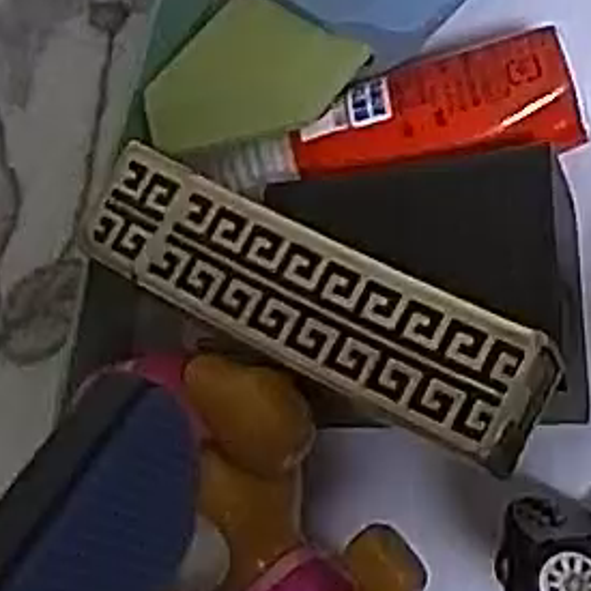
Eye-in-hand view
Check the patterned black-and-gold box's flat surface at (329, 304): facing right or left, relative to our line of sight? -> Left
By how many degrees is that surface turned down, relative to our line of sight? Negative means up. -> -20
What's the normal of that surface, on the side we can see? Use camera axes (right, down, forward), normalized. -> [-0.37, -0.33, -0.87]
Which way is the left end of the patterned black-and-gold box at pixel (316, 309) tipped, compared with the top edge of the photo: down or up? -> Up
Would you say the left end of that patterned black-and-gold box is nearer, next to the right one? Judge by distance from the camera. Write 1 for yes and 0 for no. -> 0
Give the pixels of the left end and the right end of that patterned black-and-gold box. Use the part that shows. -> (99, 187) and (539, 422)
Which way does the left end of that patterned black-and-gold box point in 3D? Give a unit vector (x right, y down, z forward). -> [-0.78, -0.40, 0.48]
